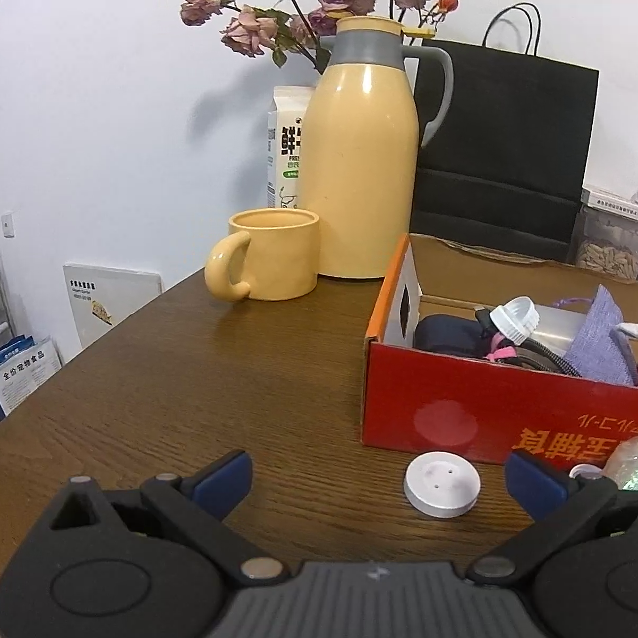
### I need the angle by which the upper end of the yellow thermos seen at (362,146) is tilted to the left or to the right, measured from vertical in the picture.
0 degrees

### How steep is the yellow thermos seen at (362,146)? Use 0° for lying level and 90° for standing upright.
81 degrees

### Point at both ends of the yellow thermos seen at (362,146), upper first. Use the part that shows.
(363,16) and (363,279)

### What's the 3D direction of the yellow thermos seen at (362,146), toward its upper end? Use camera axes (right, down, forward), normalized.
x=-0.05, y=-0.94, z=-0.33

